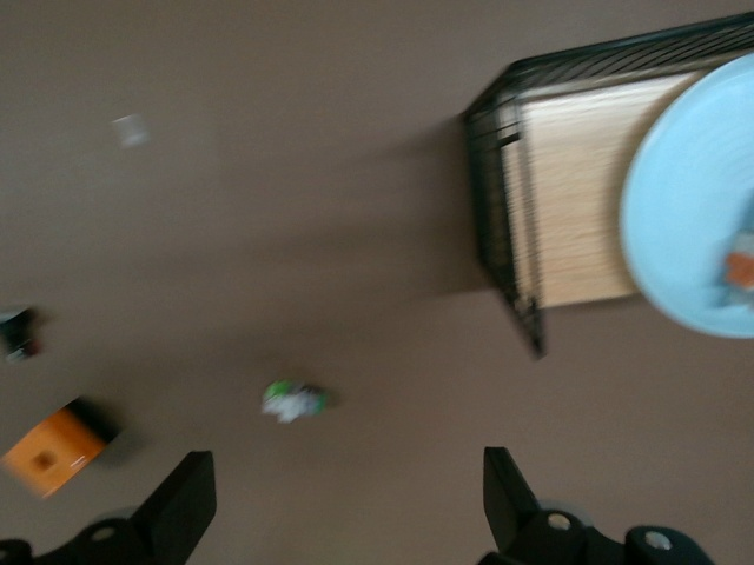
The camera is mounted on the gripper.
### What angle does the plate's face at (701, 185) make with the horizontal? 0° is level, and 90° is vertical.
4 degrees

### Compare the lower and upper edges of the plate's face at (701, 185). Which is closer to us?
upper

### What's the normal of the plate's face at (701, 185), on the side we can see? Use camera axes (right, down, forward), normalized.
x=-0.02, y=0.30, z=-0.95

